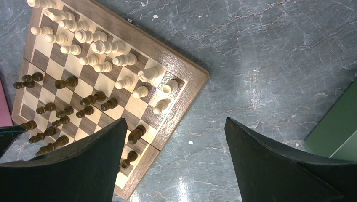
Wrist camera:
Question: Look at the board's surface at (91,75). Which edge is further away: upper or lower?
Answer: lower

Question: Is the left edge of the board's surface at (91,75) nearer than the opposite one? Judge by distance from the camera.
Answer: no

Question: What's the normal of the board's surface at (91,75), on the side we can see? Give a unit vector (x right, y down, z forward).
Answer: x=-0.24, y=0.27, z=-0.93

